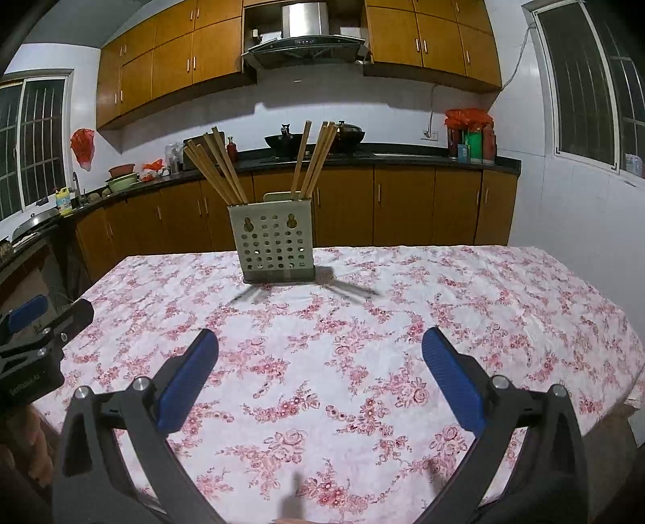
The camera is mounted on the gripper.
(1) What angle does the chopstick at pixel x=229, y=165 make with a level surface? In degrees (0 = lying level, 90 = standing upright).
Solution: 71°
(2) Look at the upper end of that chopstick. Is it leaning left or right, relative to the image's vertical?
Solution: left
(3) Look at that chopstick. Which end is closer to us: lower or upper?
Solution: upper
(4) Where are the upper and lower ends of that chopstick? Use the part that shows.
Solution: x=213, y=127 and x=246, y=204
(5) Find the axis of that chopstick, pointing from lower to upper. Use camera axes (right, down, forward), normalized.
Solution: (-0.23, -0.72, -0.66)
